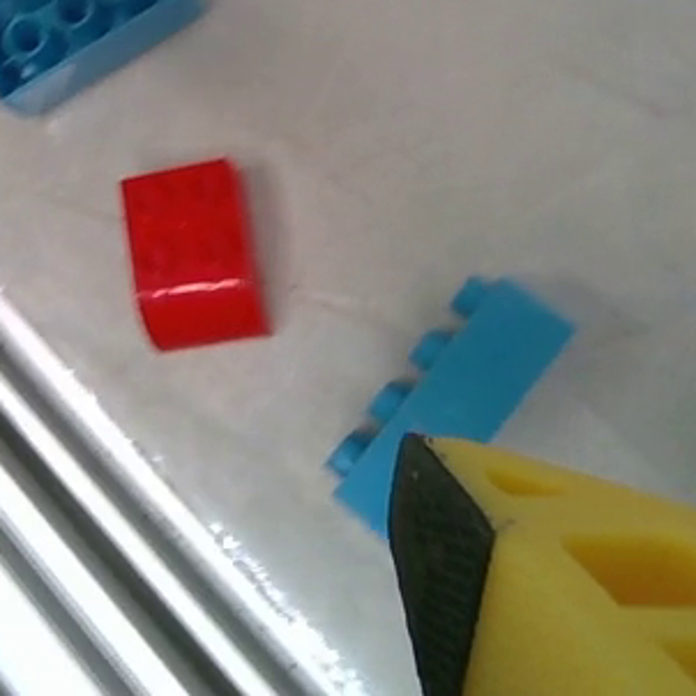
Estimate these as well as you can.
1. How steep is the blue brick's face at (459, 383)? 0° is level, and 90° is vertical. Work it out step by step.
Normal (right, down, forward): x=-0.07, y=0.00, z=-1.00
Up: x=-0.08, y=0.01, z=-1.00
Result: 1 degree
